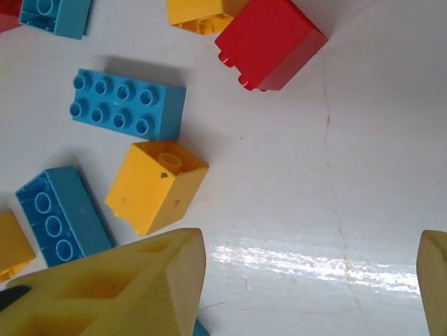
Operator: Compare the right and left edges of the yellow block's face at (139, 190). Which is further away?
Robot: Left.
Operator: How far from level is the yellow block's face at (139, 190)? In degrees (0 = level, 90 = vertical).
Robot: 0 deg.
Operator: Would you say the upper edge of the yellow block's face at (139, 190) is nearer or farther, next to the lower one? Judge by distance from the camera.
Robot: Nearer.
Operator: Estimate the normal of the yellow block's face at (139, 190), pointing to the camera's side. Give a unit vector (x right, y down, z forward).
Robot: (-0.49, 0.15, -0.86)
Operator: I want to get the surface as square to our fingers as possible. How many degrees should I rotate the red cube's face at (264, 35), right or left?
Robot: Turn it right by 19 deg.
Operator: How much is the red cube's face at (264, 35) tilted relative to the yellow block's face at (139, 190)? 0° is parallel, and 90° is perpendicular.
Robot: 0 deg.
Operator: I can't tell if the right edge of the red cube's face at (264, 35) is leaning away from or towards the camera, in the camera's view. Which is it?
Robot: Towards.
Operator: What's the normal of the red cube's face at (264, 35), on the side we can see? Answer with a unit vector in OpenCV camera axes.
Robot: (-0.50, 0.15, -0.85)
